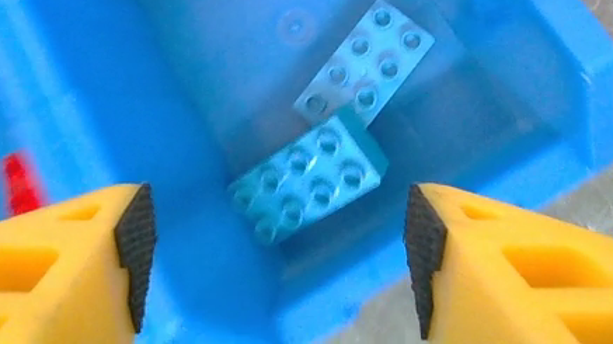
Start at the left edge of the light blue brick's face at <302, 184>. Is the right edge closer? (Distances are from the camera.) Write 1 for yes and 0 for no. 1
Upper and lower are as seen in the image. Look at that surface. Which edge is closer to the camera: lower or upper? upper
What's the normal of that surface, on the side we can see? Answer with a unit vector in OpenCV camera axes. (-0.34, 0.30, -0.89)
